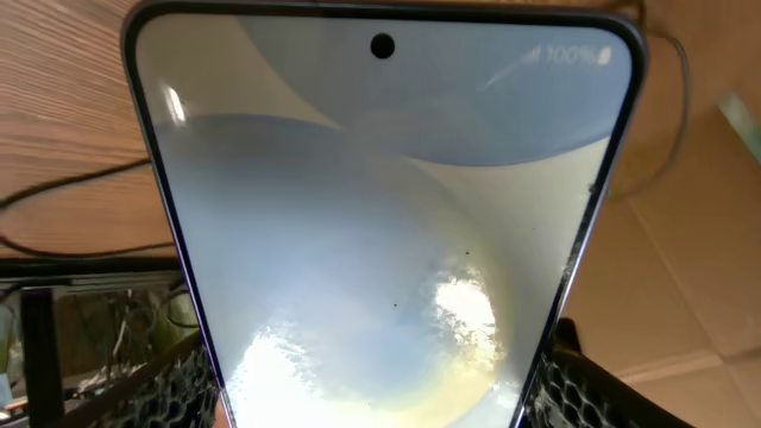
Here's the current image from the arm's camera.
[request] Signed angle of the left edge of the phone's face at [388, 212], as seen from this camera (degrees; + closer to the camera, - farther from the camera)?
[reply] -1
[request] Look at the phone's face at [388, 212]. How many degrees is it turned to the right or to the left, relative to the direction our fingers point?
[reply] 2° left
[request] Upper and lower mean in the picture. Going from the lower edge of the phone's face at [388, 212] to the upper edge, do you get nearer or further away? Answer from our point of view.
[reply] nearer
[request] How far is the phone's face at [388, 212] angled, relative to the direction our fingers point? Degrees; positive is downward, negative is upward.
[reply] 1
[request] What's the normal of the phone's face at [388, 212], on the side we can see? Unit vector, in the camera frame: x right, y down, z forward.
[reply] [-0.04, 0.46, -0.89]
